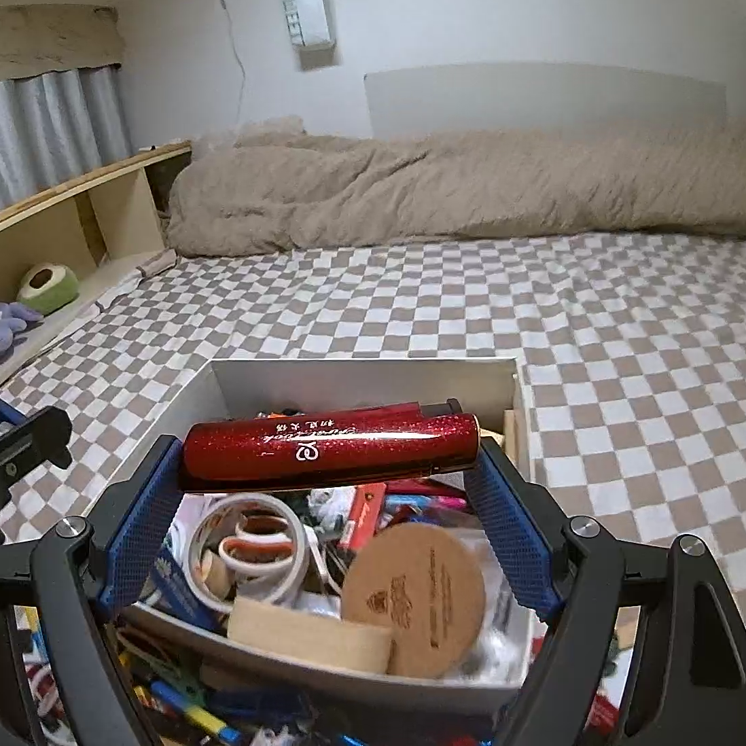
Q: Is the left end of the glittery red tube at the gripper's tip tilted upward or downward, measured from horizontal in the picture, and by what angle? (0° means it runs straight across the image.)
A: Down by 5 degrees.
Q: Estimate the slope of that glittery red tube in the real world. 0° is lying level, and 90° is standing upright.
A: 4 degrees.
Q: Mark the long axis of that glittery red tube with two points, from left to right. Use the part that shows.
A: (176, 462) and (479, 433)
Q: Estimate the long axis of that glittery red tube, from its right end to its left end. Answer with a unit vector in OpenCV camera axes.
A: [-0.99, 0.12, -0.03]
